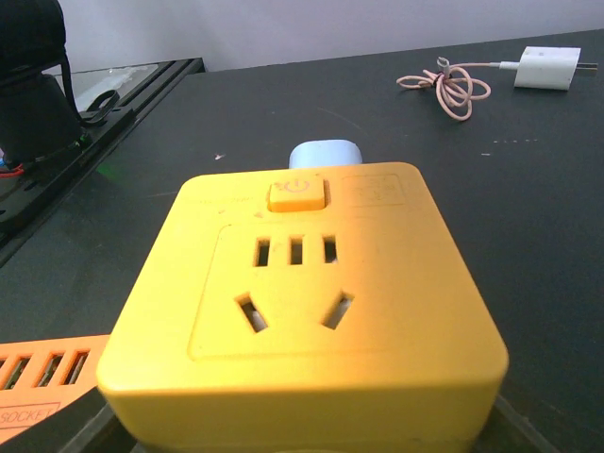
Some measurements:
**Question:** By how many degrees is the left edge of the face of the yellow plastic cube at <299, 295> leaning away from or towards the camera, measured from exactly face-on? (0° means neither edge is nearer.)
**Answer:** 5 deg away from the camera

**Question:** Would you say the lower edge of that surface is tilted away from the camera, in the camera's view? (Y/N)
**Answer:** N

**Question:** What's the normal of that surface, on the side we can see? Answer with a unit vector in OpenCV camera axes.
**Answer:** (-0.06, -0.75, -0.66)

